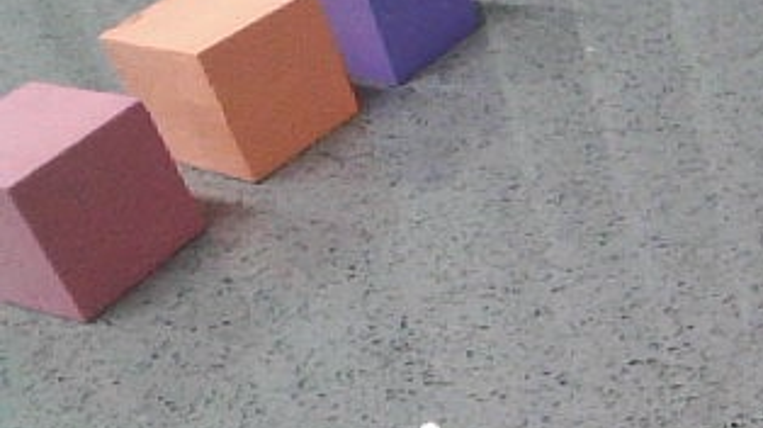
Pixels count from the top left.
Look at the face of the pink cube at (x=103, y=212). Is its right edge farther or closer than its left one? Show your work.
Normal (right, down, forward): [0.74, 0.16, -0.65]
Result: farther
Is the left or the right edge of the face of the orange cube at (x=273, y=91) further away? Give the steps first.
Normal (right, down, forward): [0.66, 0.22, -0.72]
Result: right
